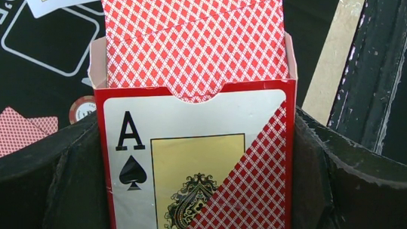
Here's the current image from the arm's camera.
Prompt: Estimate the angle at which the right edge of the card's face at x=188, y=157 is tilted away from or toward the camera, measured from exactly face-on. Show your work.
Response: Normal (right, down, forward): [0.04, 0.34, -0.94]
Result: 0°.

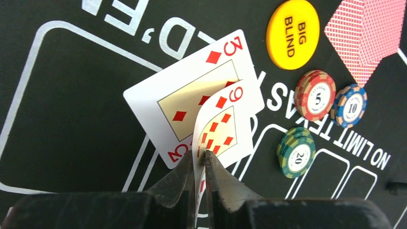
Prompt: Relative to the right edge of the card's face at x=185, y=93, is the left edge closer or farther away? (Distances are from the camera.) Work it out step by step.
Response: Normal (right, down, forward): [0.43, 0.25, -0.87]
Result: Closer.

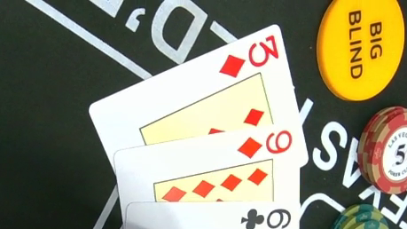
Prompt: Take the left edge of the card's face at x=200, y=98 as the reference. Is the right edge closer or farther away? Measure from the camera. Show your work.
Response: Normal (right, down, forward): [0.49, 0.01, -0.87]
Result: Farther away.

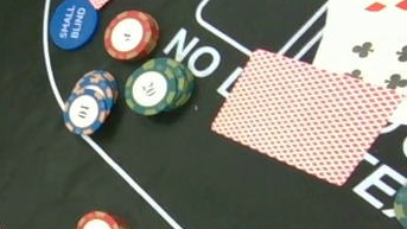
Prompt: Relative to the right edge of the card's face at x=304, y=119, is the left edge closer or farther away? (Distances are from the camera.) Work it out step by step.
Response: Normal (right, down, forward): [-0.34, -0.13, -0.93]
Result: Farther away.

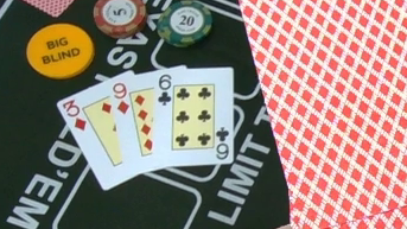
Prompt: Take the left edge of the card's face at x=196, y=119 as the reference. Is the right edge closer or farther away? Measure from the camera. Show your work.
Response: Normal (right, down, forward): [-0.33, -0.44, -0.84]
Result: Closer.

